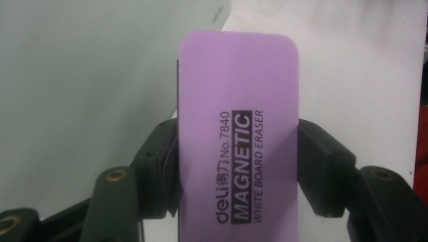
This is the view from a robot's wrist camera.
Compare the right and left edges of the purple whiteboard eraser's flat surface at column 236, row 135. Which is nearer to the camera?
Left
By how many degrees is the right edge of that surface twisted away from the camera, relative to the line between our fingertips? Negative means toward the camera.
5
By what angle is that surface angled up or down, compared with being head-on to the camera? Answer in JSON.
{"direction": "up", "degrees": 5}
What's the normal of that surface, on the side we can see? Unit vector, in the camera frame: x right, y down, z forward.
(0.08, -0.15, -0.99)
